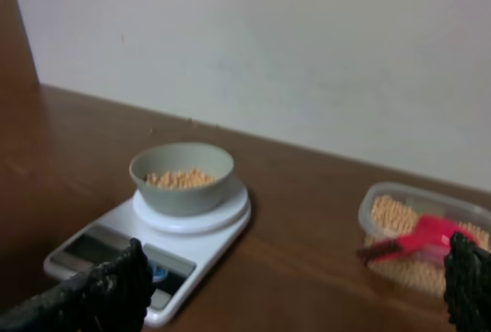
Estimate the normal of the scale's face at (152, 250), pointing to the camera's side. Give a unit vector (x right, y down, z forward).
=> (-0.04, -0.85, -0.53)
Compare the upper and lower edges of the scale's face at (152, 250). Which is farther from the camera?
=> upper
